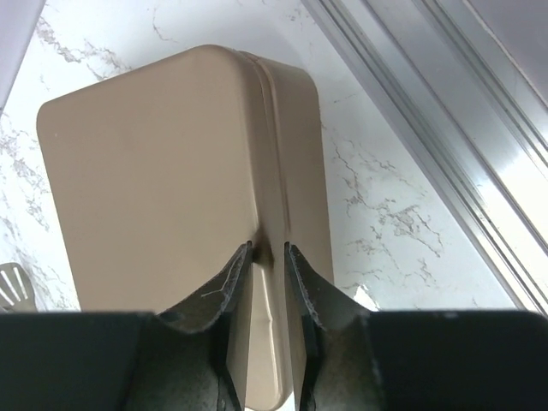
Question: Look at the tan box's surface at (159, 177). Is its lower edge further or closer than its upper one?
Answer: Further.

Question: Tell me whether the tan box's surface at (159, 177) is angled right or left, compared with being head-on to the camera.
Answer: Left.

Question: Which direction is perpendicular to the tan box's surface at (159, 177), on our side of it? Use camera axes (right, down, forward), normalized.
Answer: [-0.49, 0.21, -0.85]

